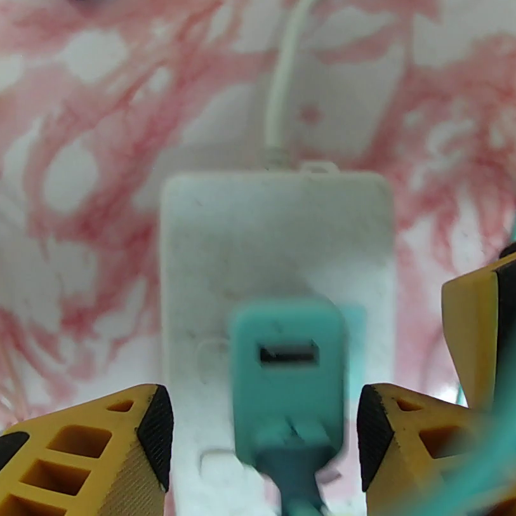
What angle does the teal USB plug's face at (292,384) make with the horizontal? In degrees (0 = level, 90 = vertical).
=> 9 deg
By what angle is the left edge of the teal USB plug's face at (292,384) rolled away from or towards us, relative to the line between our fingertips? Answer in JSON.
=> {"direction": "away", "degrees": 4}
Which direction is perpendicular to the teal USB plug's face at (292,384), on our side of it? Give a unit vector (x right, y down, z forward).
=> (-0.03, -0.15, -0.99)
